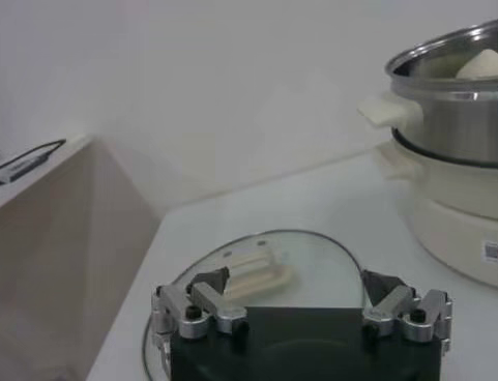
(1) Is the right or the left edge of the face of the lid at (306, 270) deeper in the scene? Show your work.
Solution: Normal (right, down, forward): [-0.30, -0.86, -0.42]
Result: left
